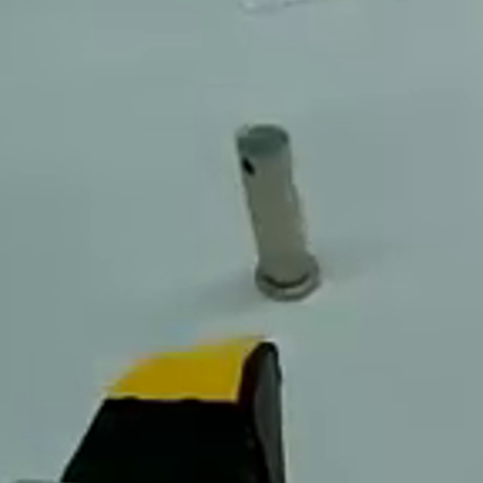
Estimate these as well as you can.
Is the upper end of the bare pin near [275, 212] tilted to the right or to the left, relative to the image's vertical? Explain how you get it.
Ends: upper [261, 124]; lower [293, 300]
Result: To the left
